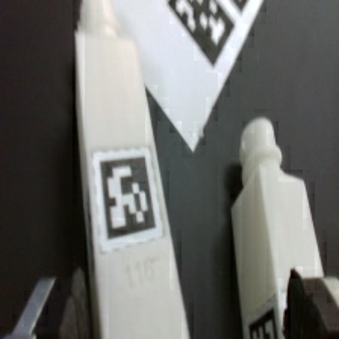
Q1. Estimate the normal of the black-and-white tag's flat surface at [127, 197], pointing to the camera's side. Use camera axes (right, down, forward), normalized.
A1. (0.28, -0.54, -0.79)

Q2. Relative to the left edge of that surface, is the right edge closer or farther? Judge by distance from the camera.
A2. Farther.

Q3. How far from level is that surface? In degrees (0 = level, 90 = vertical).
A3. 2°.

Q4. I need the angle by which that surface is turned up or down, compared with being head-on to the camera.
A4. 30° up.

